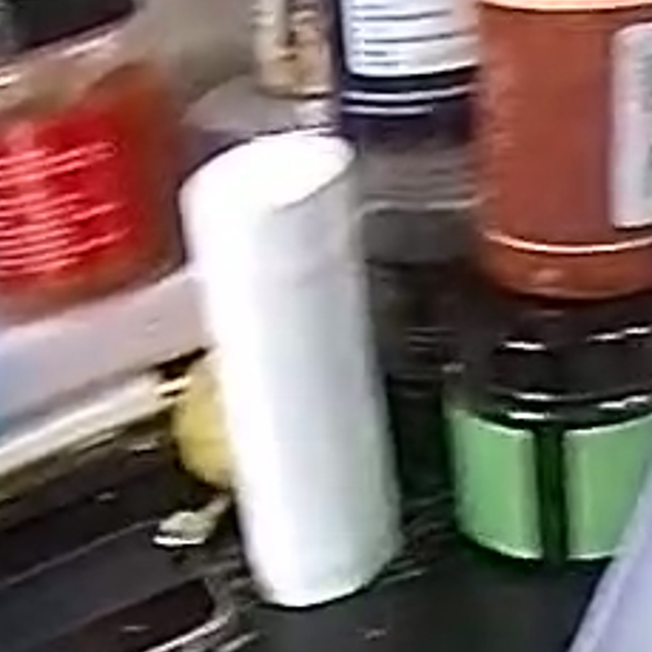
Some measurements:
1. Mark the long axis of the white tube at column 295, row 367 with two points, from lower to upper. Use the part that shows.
column 337, row 598 and column 259, row 138
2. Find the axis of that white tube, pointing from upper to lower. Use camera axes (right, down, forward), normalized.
x=0.16, y=0.87, z=0.47
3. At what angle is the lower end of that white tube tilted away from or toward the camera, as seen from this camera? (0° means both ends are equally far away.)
Away from the camera by 30°.
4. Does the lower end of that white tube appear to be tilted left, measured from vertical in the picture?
No.
